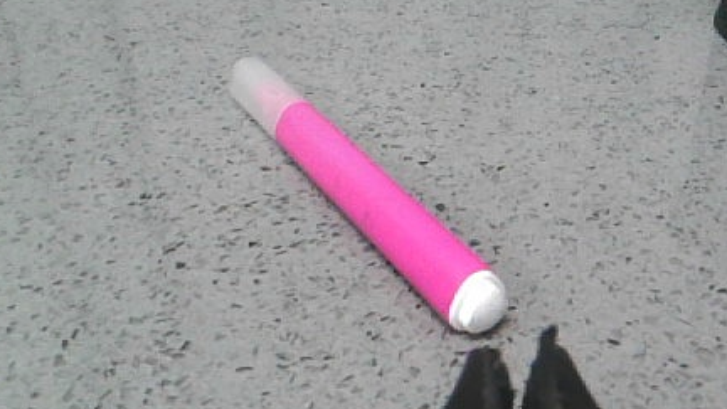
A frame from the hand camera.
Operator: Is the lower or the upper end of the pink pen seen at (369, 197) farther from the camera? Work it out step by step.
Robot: Ends: upper (236, 62); lower (494, 325)
Axis, lower to upper (right, down, forward): x=-0.46, y=-0.49, z=0.74
Result: the upper end
